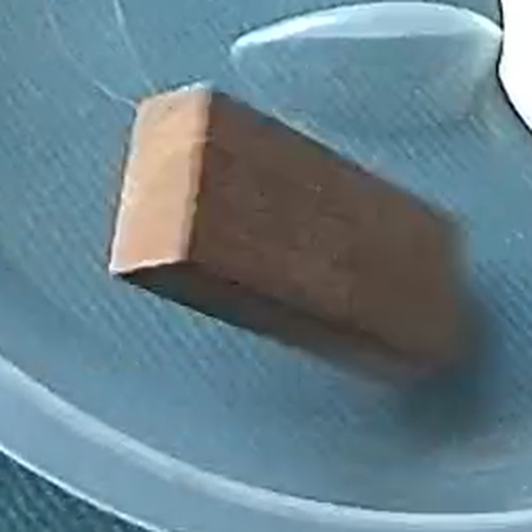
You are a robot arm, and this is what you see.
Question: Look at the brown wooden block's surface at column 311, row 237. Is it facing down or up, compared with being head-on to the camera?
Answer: Up.

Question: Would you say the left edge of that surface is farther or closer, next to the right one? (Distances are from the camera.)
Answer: Closer.

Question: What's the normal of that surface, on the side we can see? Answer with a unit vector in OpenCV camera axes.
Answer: [0.76, -0.17, -0.63]

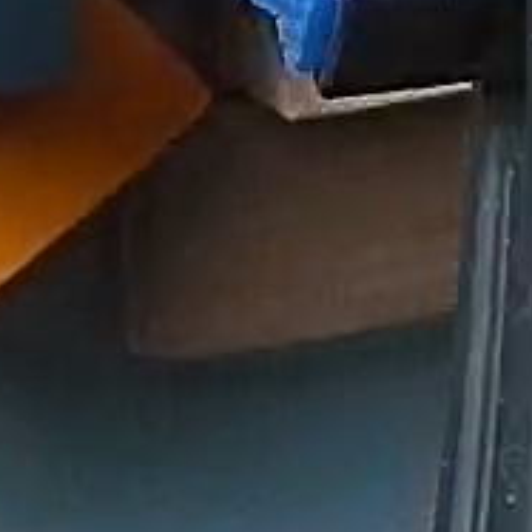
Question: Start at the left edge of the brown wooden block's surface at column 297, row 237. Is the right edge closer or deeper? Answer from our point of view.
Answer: Deeper.

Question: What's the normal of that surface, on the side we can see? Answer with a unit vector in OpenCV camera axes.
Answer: [0.25, 0.08, -0.96]

